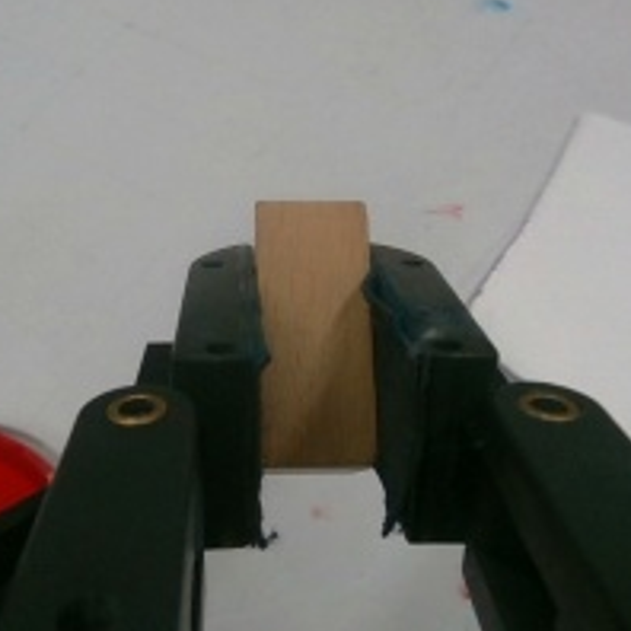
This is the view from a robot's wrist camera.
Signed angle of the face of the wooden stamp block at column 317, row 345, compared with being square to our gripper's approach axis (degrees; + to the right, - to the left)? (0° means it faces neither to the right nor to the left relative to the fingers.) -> 2
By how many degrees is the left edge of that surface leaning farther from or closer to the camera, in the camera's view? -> closer to the camera by 6°
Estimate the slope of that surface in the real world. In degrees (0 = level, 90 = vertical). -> 18°
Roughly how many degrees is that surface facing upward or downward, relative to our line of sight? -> upward by 9°
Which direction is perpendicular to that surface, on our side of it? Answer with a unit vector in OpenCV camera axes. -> (0.10, -0.20, -0.98)
